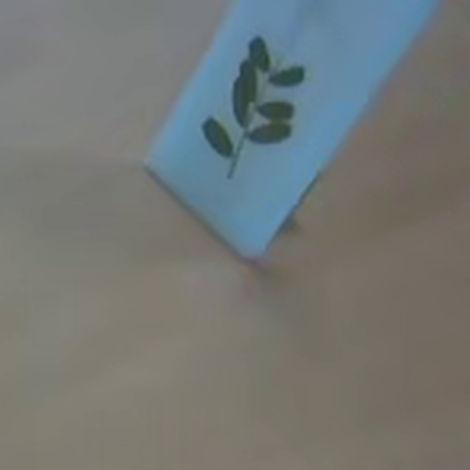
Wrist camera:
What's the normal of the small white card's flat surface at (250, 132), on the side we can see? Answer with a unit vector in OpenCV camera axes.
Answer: x=-0.33, y=-0.23, z=-0.92
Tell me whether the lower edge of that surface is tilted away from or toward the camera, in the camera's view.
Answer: toward
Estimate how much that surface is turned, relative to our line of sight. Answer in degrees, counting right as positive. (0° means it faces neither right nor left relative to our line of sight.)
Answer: -20
